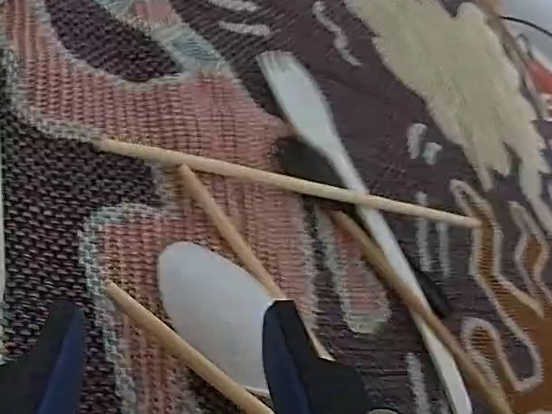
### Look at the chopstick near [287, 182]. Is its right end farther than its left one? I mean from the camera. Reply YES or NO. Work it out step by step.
Ends: right [479, 225]; left [93, 141]
Axis, left to right (right, down, forward): [0.80, 0.15, 0.58]
Result: YES

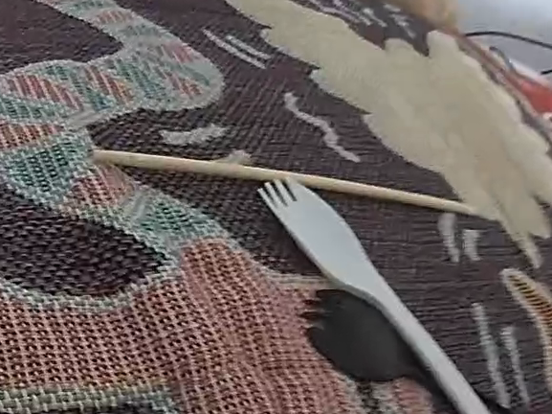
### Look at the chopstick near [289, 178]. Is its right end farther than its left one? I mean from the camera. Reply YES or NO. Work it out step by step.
Ends: right [479, 213]; left [93, 156]
Axis, left to right (right, down, forward): [0.86, 0.08, 0.50]
Result: YES

